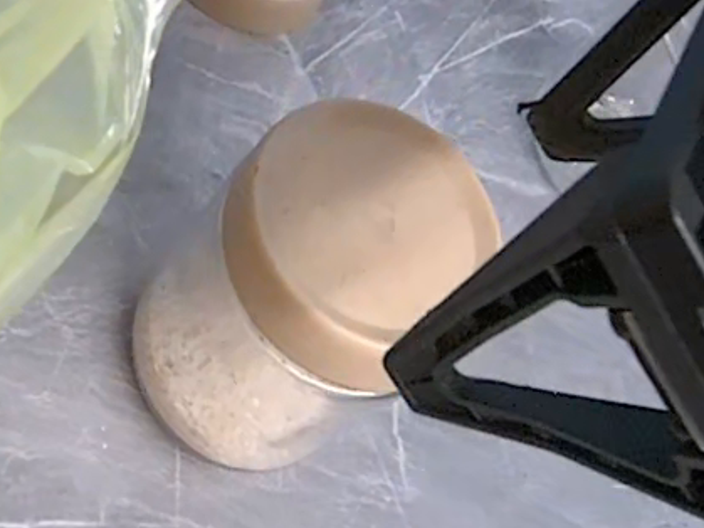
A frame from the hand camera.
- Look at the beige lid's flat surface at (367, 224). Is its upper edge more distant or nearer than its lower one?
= More distant.
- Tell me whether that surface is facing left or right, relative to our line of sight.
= Right.
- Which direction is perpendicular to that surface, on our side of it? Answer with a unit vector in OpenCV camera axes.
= x=0.44, y=-0.43, z=-0.79
